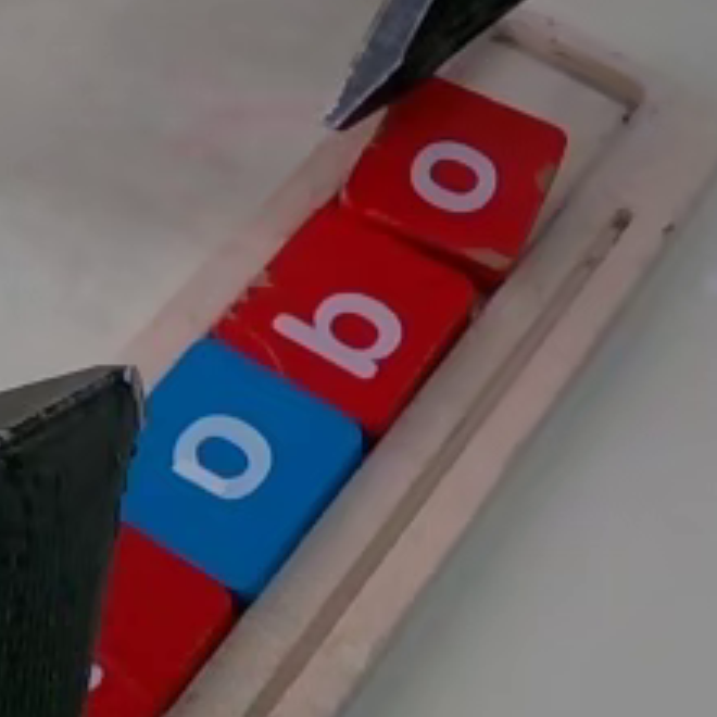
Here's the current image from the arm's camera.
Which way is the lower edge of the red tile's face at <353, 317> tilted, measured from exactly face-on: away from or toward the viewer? Toward
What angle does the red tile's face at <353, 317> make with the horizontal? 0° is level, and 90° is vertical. 2°
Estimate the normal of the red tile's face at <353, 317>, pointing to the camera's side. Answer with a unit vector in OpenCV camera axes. (0.02, -0.48, -0.88)
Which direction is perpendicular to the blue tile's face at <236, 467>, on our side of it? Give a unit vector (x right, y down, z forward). (0.04, -0.50, -0.87)
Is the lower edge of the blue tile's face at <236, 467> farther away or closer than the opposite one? Closer
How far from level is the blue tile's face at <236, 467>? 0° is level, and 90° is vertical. 2°
